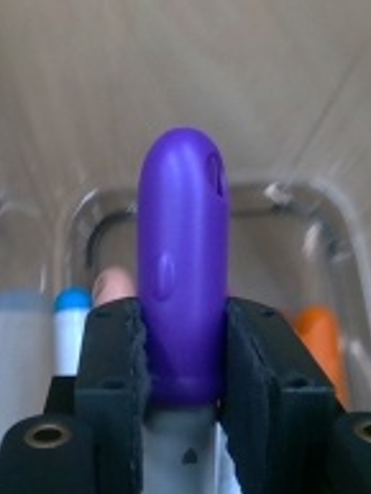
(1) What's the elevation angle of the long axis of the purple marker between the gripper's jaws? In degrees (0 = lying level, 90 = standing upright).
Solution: 10 degrees
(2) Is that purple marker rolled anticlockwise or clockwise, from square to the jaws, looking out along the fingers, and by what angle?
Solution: 1 degree anticlockwise
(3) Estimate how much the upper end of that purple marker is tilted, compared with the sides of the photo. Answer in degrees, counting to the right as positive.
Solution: -1
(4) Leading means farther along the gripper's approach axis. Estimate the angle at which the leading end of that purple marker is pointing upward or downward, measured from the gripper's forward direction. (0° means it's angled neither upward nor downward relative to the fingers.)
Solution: 68 degrees up
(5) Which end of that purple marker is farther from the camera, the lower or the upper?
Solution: Upper
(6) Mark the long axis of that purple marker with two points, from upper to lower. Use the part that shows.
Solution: column 181, row 129 and column 187, row 405
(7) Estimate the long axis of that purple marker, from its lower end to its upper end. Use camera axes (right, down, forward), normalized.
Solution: (-0.03, -0.98, 0.18)
